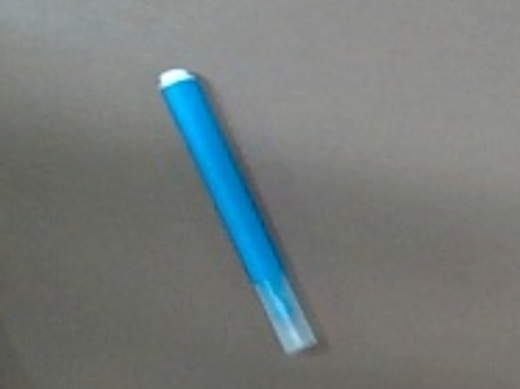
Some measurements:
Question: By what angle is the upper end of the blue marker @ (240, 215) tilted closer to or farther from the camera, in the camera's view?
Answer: 0°

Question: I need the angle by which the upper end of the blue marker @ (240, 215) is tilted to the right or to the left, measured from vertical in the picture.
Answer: Left by 25°

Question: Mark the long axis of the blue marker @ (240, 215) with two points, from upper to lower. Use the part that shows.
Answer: (172, 70) and (303, 350)

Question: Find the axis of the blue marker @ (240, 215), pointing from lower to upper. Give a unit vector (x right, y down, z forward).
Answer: x=-0.39, y=-0.92, z=0.02

